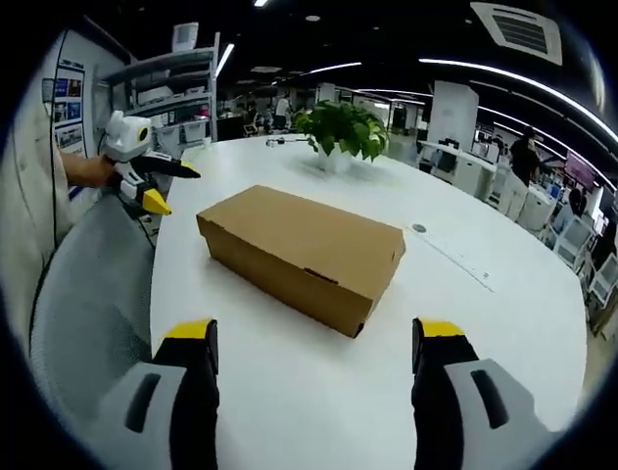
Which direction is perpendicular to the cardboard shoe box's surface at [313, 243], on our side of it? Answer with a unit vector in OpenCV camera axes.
[0.04, -0.82, -0.57]
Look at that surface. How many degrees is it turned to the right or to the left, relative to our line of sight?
5 deg to the right
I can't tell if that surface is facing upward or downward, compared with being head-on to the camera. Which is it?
upward
